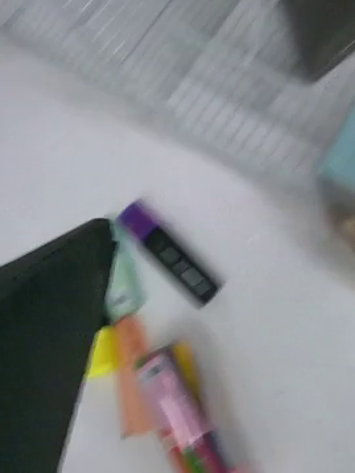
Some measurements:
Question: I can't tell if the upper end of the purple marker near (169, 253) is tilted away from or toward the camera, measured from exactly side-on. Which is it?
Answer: Away

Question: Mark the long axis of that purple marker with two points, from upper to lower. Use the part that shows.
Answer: (126, 208) and (212, 298)

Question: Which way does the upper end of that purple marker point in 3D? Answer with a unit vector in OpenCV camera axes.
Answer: (-0.66, -0.67, 0.35)

